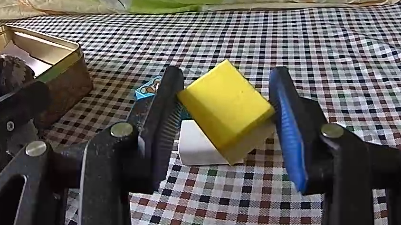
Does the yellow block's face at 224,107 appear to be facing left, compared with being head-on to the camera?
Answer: Yes
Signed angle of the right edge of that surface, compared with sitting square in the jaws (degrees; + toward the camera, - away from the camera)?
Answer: 9
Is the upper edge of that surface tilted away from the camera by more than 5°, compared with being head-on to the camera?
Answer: Yes
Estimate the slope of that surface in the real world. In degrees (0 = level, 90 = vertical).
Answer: 30°
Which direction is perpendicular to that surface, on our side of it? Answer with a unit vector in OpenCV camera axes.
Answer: [-0.22, -0.31, -0.92]
